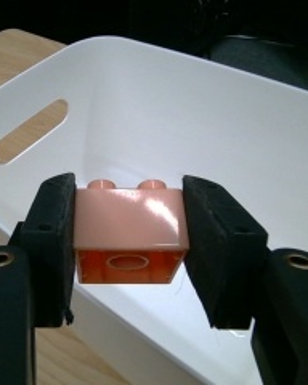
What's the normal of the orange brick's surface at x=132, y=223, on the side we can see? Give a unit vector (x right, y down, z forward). (0.13, -0.47, -0.87)
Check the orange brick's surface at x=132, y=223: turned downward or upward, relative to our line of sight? up
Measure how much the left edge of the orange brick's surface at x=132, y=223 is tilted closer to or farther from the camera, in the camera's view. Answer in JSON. {"direction": "closer", "degrees": 5}
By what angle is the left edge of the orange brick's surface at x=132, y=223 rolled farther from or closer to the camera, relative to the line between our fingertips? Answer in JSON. {"direction": "none", "degrees": 0}
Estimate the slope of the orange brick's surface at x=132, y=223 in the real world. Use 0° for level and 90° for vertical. 14 degrees
